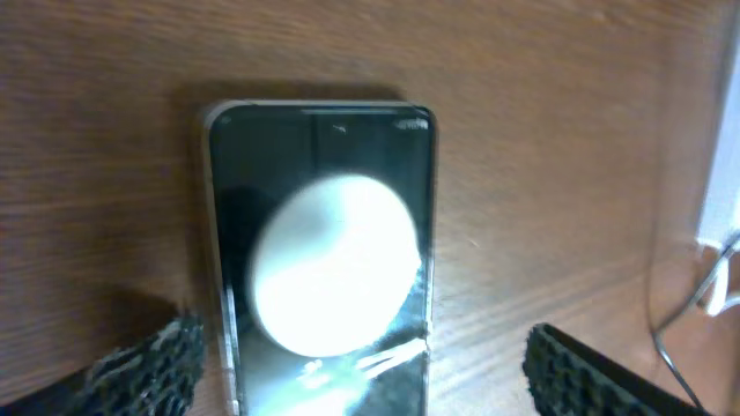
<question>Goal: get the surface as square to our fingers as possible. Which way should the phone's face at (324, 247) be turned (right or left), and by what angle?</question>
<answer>turn it 34° left</answer>
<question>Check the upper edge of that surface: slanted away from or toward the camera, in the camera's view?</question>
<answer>toward</answer>
